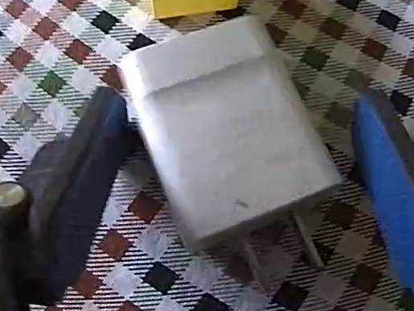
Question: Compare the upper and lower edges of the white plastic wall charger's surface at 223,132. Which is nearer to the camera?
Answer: The lower edge

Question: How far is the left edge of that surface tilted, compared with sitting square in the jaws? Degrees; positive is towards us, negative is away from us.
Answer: 4

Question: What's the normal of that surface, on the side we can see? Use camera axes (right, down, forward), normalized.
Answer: (0.01, -0.26, -0.97)

